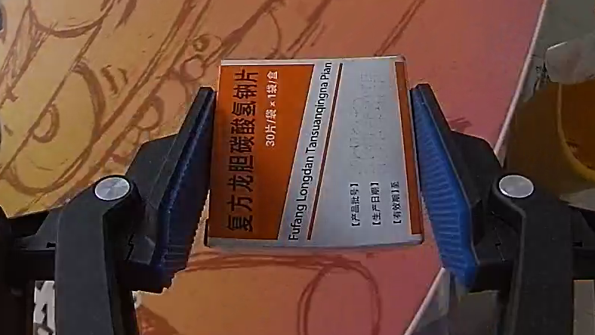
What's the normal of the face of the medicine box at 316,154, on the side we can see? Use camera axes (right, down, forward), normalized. [-0.03, -0.25, -0.97]
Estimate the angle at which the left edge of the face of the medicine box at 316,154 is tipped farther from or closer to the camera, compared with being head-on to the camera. 0 deg
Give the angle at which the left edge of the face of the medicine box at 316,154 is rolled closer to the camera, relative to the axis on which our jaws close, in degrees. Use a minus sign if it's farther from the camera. -1
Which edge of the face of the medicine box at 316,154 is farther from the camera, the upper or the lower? upper
